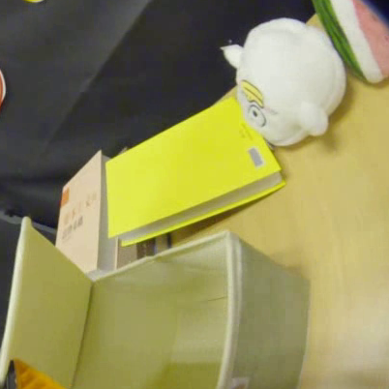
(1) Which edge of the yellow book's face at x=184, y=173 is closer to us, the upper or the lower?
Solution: The lower edge.
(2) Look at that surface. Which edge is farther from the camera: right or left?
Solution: The left edge.
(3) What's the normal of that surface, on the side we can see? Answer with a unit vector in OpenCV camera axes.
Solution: [-0.39, -0.48, -0.78]
